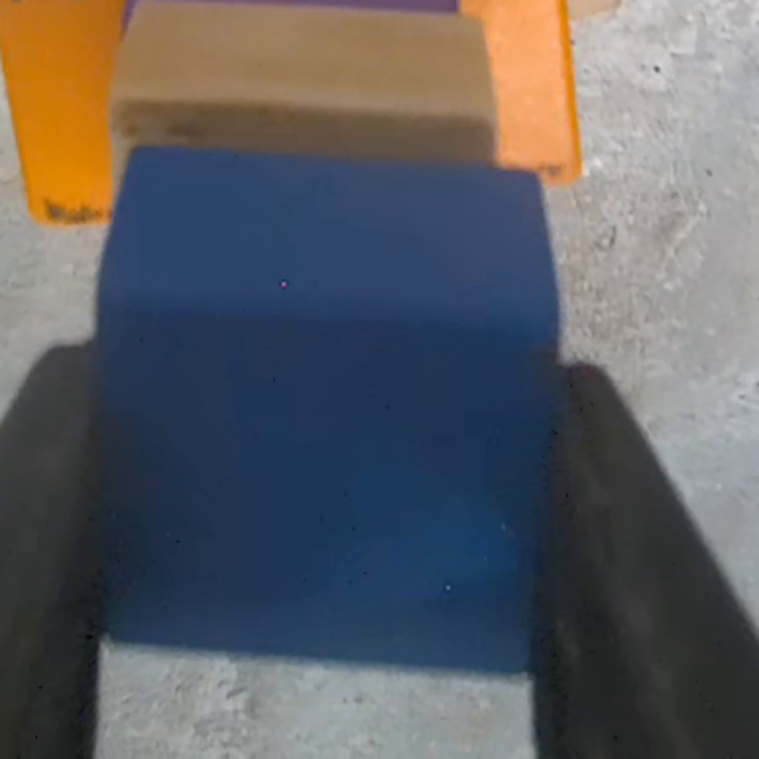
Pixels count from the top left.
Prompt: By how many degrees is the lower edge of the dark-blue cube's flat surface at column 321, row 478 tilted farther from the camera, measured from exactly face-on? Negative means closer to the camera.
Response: 40

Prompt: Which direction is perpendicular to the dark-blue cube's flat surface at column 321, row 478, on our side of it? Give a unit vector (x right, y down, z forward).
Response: x=0.02, y=0.60, z=-0.80

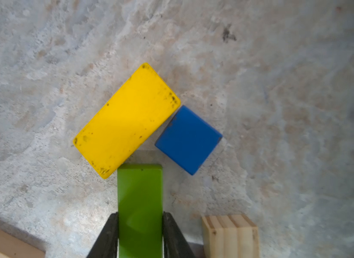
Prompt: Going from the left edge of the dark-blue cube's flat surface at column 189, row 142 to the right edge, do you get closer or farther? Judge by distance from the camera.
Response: Farther.

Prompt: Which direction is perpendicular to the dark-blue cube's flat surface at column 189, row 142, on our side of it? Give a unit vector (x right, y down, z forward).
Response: x=0.17, y=-0.01, z=-0.99

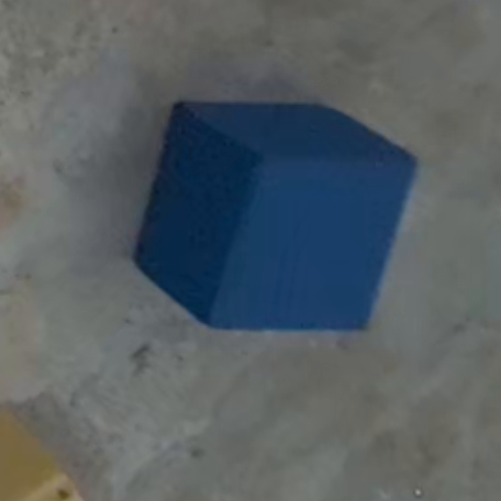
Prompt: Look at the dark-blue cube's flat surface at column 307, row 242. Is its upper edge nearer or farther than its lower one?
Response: Nearer.

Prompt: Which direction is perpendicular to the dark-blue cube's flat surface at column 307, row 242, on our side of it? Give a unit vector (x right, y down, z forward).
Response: x=0.66, y=0.51, z=-0.55

